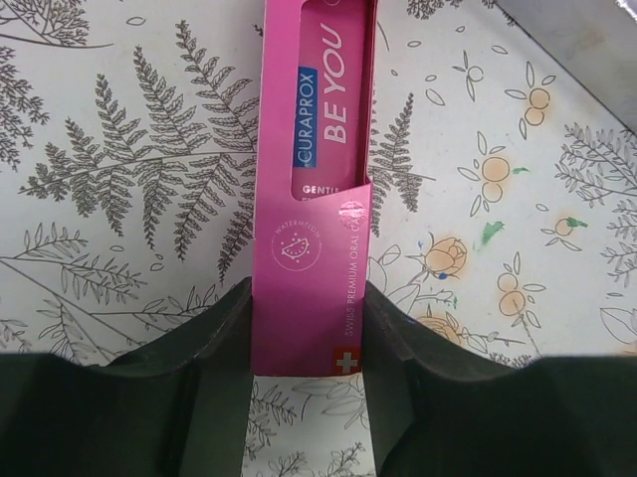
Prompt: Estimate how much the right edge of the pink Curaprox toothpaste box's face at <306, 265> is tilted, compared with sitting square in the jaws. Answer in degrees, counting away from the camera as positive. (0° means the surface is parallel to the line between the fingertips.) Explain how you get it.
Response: Normal (right, down, forward): (0.11, 0.06, -0.99)
Line between the fingertips: (1.00, 0.00, 0.02)
Result: 5

